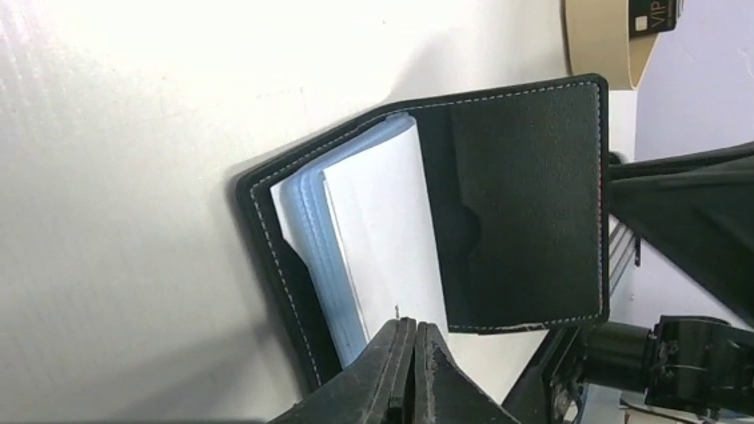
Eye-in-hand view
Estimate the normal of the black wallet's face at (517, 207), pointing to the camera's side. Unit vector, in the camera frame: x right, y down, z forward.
(-0.18, 0.33, -0.93)
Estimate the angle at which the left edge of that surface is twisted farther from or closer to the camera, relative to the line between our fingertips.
Farther from the camera by 5°
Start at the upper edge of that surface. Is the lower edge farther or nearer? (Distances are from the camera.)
Farther
